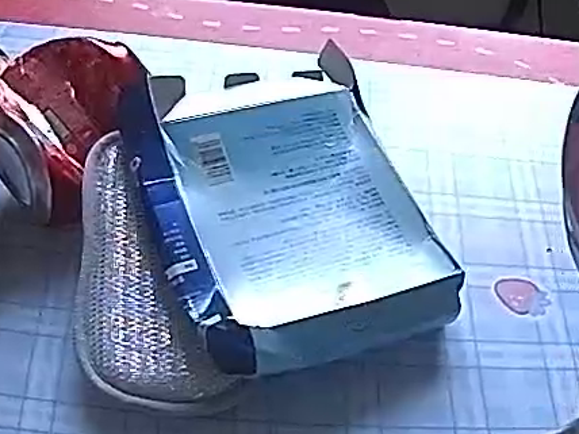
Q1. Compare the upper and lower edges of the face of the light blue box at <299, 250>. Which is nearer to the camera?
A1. Lower

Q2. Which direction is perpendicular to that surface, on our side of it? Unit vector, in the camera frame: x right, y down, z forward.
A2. [0.09, -0.65, -0.75]

